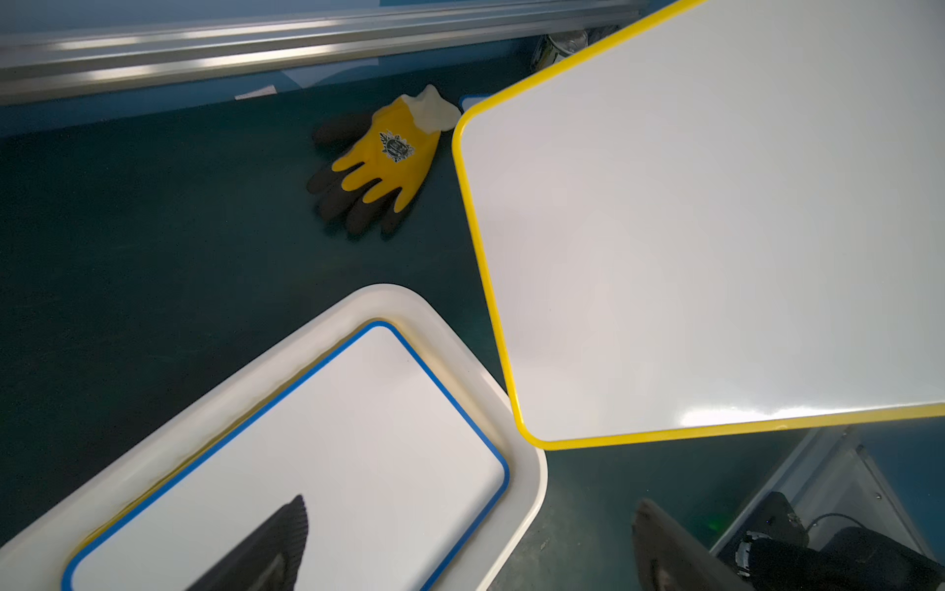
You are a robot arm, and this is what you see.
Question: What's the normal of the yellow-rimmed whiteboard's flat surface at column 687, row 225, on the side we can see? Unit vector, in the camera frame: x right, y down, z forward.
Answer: [-0.32, 0.18, -0.93]

